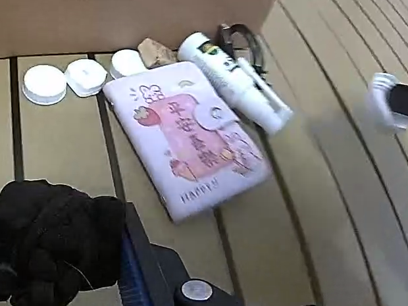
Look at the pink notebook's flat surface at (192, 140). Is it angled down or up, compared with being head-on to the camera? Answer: Up.
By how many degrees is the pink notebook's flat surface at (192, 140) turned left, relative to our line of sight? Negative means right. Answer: -20
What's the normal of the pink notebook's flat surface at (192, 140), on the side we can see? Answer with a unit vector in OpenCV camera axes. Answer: (0.32, -0.52, -0.79)
